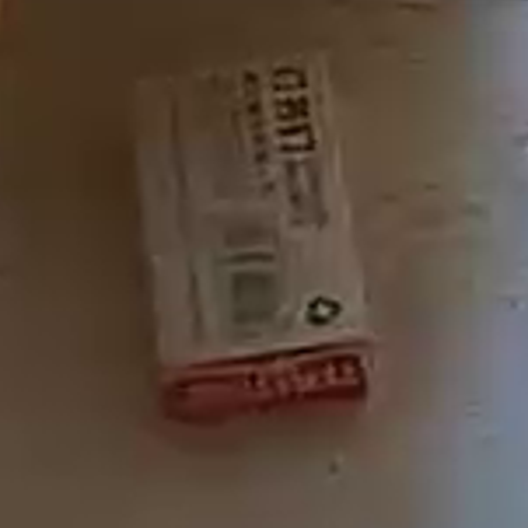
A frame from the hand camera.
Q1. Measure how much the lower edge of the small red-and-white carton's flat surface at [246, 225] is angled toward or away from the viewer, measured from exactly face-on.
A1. toward the viewer by 37 deg

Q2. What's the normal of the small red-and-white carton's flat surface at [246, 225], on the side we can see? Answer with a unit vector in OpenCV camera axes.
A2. (-0.10, -0.59, -0.80)

